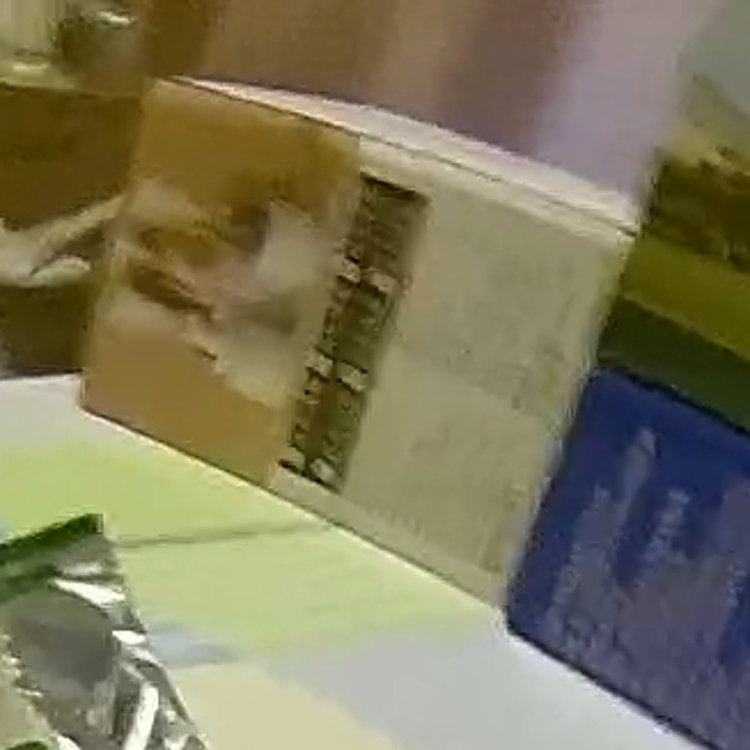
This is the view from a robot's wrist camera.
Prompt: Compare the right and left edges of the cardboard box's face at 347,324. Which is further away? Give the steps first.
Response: Normal (right, down, forward): (-0.54, 0.00, -0.84)
Result: The left edge.

